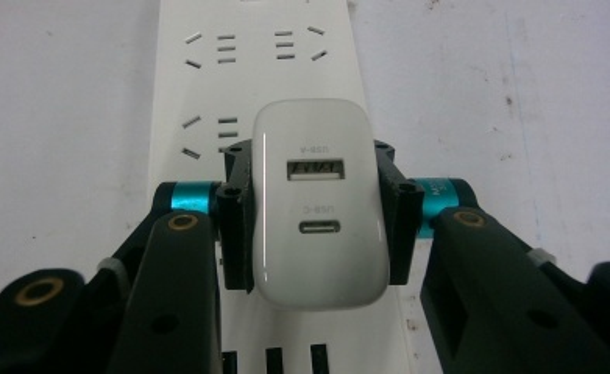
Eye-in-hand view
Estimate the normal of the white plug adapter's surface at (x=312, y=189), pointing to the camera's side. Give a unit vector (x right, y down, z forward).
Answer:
(0.02, -0.32, -0.95)
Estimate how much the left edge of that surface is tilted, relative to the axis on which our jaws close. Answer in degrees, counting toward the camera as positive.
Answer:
-3
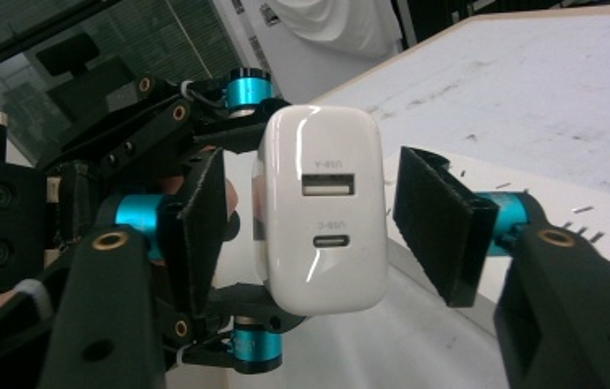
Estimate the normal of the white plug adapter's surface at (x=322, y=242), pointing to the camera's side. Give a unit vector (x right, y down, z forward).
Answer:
(0.26, -0.02, -0.97)
